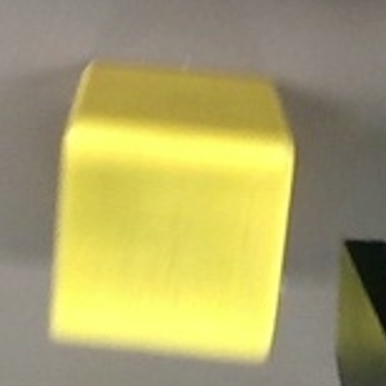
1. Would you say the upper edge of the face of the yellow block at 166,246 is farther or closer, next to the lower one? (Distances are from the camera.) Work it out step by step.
Normal (right, down, forward): [0.03, 0.39, -0.92]
Result: Closer
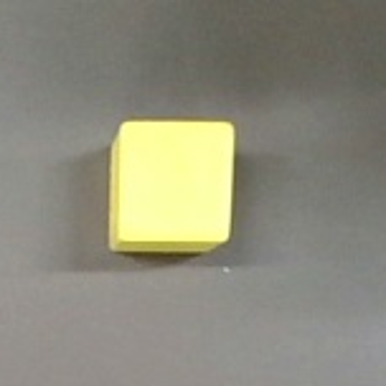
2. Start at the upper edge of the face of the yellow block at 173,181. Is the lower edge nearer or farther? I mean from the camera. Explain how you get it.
Normal (right, down, forward): [0.19, -0.15, -0.97]
Result: Nearer
